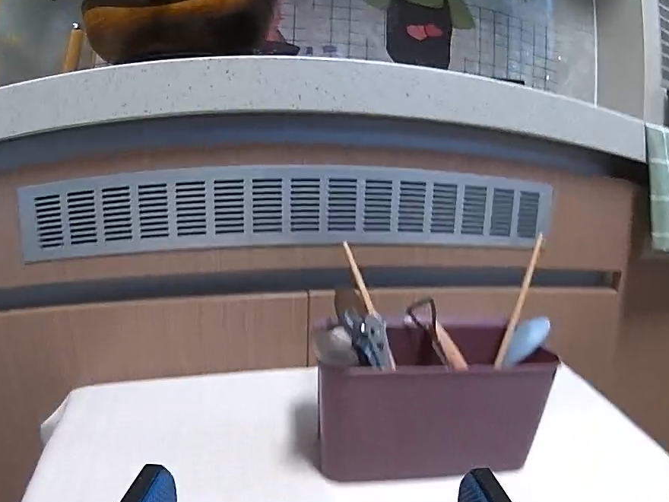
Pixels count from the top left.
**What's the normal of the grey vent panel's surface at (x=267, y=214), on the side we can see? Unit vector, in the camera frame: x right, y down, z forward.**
[0.21, 0.21, -0.95]

